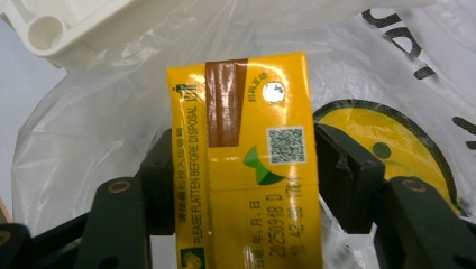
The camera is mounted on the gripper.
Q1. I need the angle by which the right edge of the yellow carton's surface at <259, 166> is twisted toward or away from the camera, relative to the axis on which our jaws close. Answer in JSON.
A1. {"direction": "toward", "degrees": 4}

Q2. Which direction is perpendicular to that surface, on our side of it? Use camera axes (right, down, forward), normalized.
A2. x=-0.05, y=-0.12, z=-0.99

